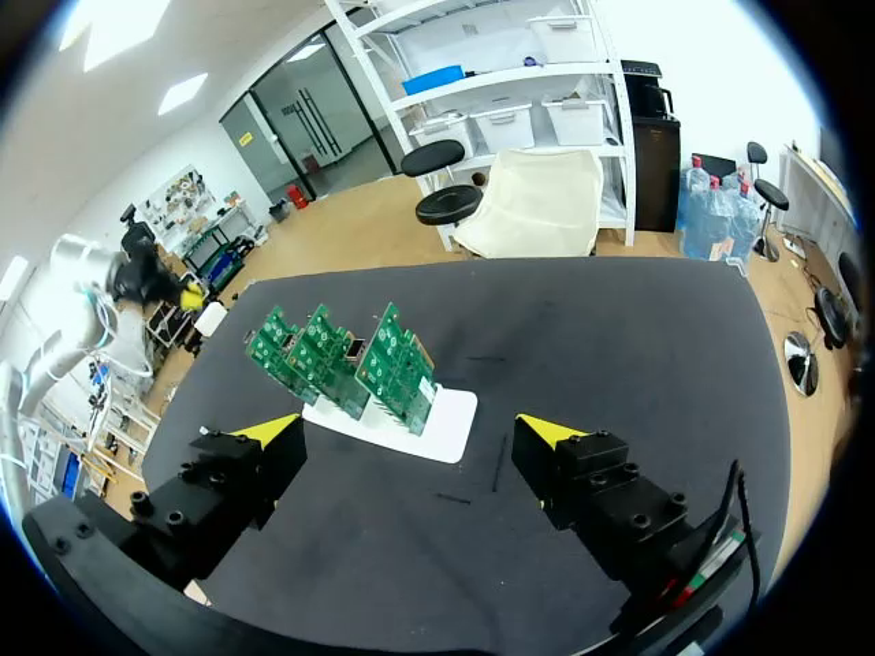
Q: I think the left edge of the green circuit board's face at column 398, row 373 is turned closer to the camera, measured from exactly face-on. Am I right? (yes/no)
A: Yes.
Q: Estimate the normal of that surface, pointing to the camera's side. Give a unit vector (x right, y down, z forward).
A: (0.89, 0.11, -0.45)
